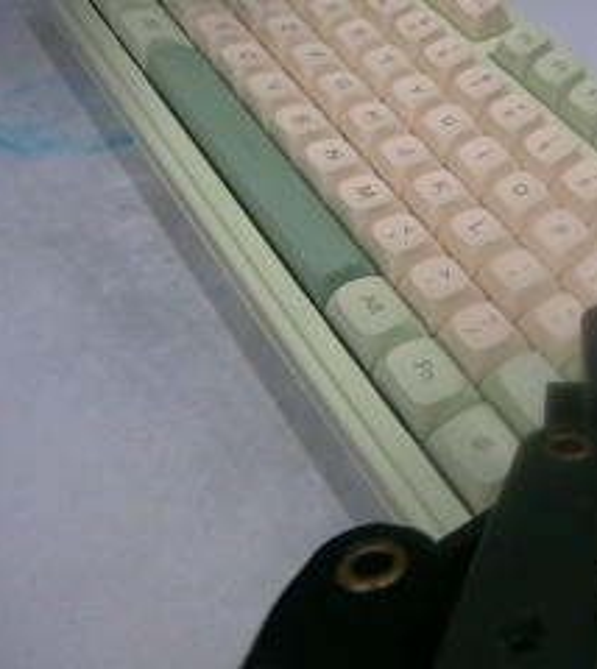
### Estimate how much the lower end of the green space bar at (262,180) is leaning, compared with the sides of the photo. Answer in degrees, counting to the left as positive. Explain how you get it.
Ends: lower (346,291); upper (160,44)
Result: -37

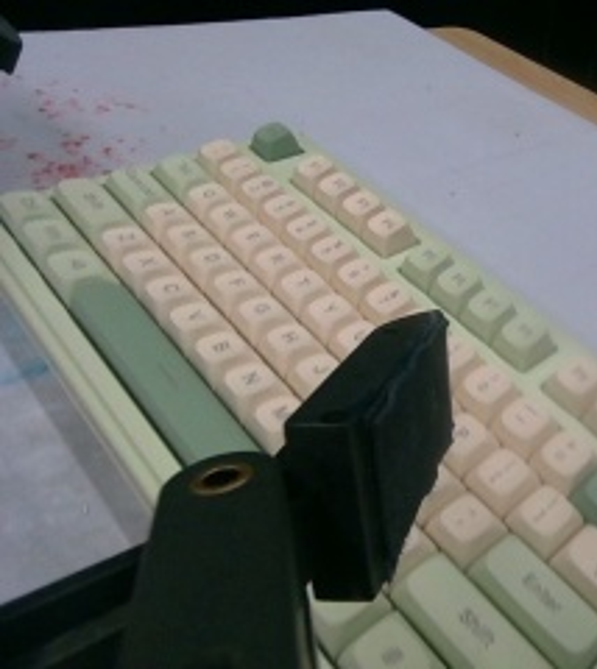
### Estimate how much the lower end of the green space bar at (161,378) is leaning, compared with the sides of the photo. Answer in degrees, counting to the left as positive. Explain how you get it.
Ends: lower (229,465); upper (85,282)
Result: -38

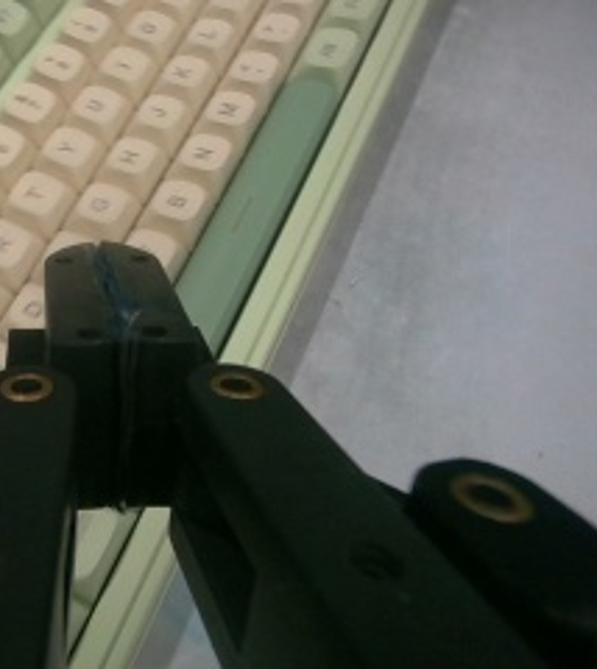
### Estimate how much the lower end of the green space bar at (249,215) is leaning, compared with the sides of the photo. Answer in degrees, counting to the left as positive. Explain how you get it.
Ends: lower (186,336); upper (321,78)
Result: 28

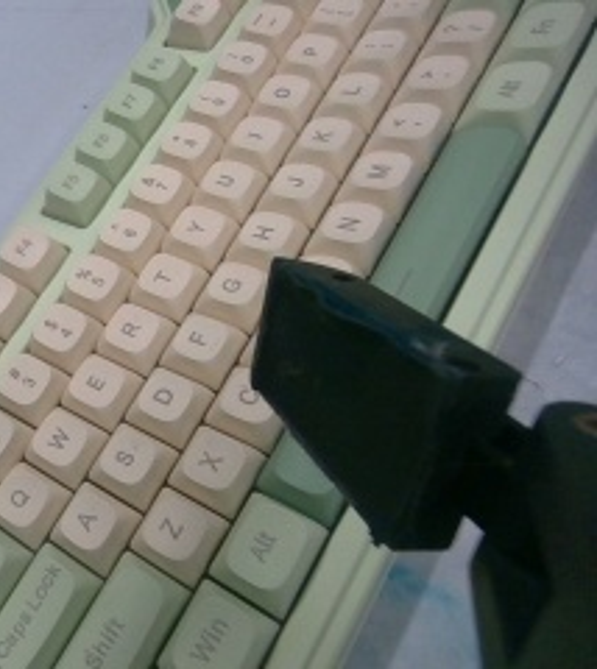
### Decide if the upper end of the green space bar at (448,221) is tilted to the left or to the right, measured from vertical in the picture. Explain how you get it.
Ends: upper (498,124); lower (403,307)
Result: right

